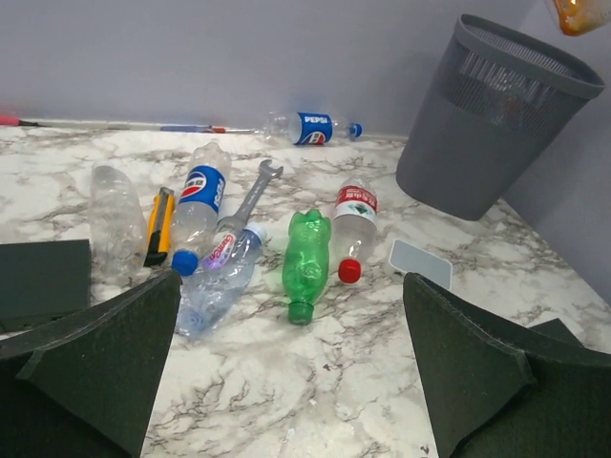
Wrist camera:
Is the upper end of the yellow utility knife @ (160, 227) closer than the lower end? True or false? false
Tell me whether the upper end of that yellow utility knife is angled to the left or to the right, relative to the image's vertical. right
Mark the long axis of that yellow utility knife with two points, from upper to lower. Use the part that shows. (166, 187) and (155, 267)
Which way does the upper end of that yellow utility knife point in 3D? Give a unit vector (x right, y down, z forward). (-0.16, -0.72, 0.68)
